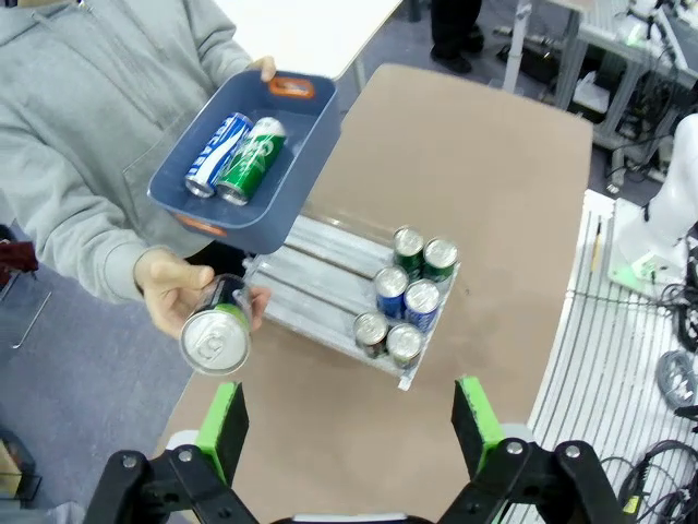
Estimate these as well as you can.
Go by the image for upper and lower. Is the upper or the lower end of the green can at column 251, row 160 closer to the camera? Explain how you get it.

Ends: lower column 225, row 200; upper column 279, row 121
Axis, upper to lower (right, down, forward): [-0.42, 0.85, -0.32]
Result: lower

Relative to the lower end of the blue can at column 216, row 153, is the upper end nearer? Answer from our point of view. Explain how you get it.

Ends: upper column 244, row 115; lower column 190, row 192
Axis, lower to upper (right, down, forward): [0.44, -0.86, 0.26]
Result: no

